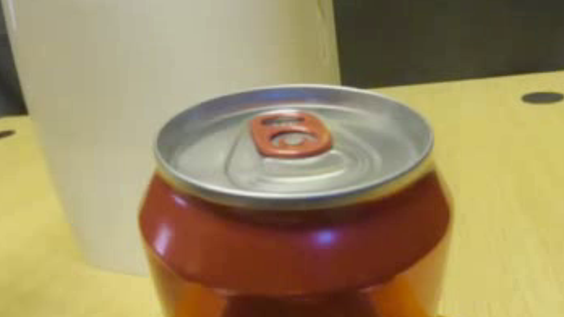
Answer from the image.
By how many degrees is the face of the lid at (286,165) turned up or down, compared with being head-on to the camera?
57 deg up.
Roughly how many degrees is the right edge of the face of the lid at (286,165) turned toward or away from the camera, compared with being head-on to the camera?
5 deg toward.
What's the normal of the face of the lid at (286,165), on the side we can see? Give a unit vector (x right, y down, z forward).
[-0.05, -0.84, -0.54]
